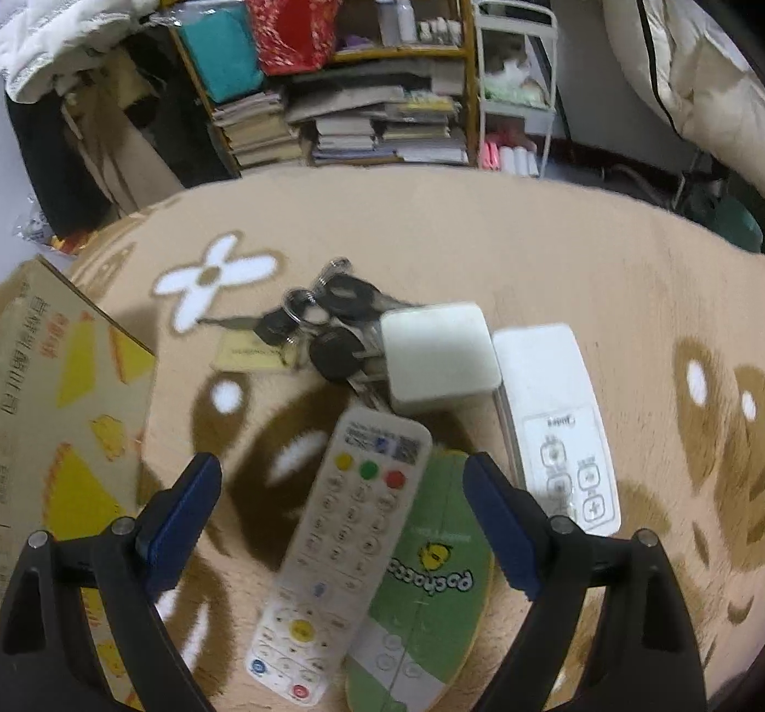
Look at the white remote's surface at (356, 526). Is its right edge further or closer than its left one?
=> Closer
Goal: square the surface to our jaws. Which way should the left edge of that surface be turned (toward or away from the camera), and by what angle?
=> Turn it toward the camera by 20°
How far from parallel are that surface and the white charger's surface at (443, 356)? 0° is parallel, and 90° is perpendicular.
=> 12°
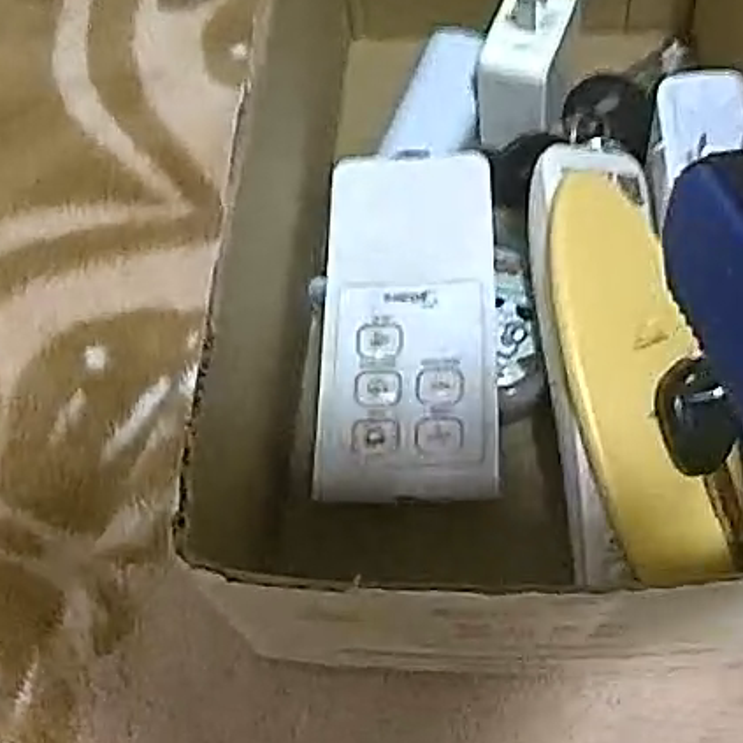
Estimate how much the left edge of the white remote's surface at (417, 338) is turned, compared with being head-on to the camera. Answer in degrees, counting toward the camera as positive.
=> -4
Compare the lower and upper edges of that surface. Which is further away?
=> The upper edge
